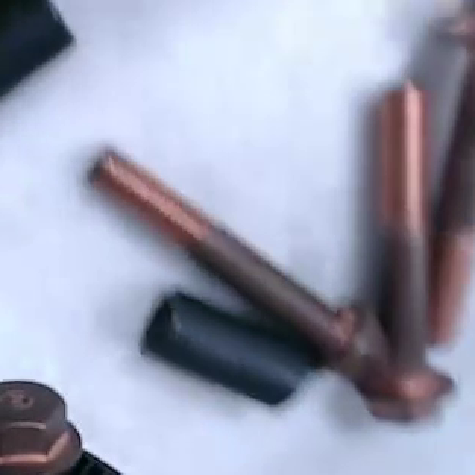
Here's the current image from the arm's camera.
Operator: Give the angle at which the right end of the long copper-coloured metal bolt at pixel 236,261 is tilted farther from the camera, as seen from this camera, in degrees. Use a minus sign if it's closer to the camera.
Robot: 20
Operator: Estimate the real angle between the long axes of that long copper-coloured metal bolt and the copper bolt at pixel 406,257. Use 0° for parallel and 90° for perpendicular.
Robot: 45 degrees
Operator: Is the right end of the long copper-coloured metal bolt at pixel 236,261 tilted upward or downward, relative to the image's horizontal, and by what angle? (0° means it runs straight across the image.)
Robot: down by 36 degrees
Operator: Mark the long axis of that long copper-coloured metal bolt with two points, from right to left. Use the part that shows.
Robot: 385,371 and 98,159
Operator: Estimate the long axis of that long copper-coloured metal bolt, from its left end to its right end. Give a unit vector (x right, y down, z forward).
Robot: x=0.75, y=0.58, z=0.30
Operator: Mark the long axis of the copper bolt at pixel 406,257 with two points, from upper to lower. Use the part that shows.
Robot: 398,85 and 413,421
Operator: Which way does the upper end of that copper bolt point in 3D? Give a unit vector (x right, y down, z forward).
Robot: x=-0.13, y=-0.98, z=-0.14
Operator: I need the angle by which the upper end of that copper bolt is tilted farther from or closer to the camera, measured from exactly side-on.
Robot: closer by 12 degrees
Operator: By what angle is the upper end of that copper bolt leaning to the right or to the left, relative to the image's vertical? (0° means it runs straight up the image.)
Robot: left by 3 degrees
